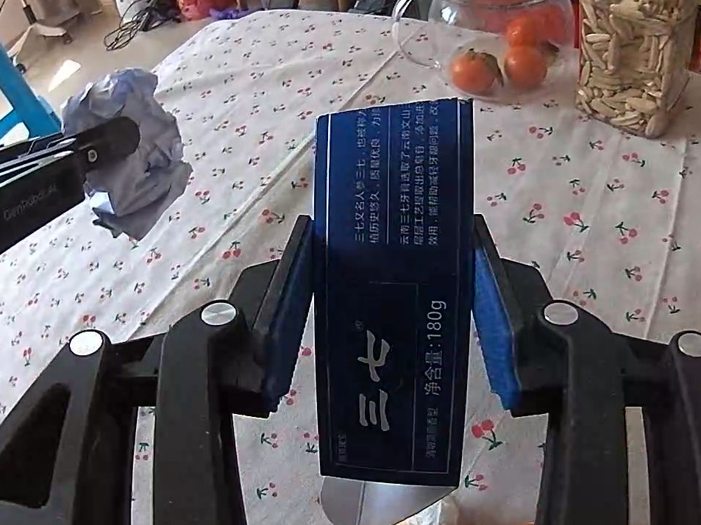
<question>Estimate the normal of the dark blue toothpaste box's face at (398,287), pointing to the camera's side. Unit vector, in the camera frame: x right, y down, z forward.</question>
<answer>[-0.24, 0.12, -0.96]</answer>
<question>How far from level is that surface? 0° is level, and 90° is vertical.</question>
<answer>39°</answer>
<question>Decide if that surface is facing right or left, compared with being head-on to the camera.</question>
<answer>left</answer>
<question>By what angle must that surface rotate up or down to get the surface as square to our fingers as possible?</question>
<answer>turn it 26° down</answer>
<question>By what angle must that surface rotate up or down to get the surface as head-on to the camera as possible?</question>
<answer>turn it 10° up</answer>
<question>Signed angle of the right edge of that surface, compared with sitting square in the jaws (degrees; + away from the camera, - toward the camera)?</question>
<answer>-9</answer>
